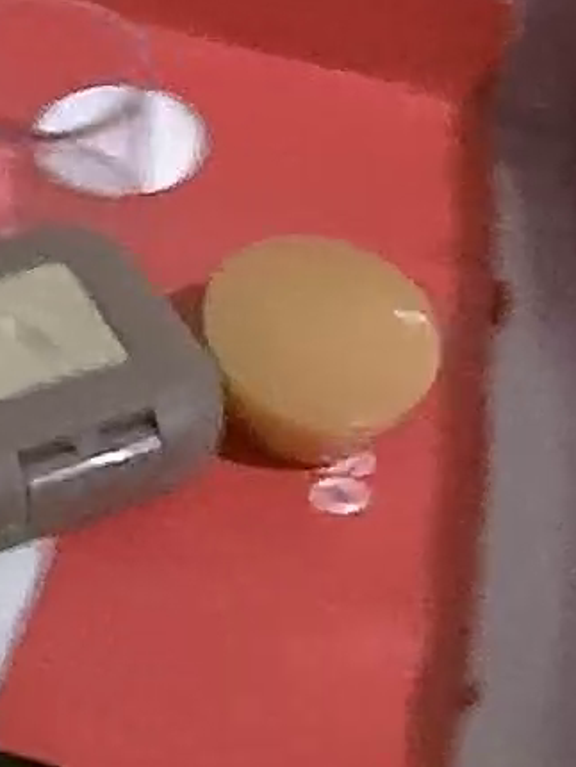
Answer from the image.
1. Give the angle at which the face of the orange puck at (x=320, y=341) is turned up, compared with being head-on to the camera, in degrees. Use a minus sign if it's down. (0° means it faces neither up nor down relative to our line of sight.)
36
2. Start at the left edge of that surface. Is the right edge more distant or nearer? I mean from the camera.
more distant
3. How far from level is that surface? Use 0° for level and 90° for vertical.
7°
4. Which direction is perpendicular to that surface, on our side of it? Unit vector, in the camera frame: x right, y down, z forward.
(0.21, -0.54, -0.81)
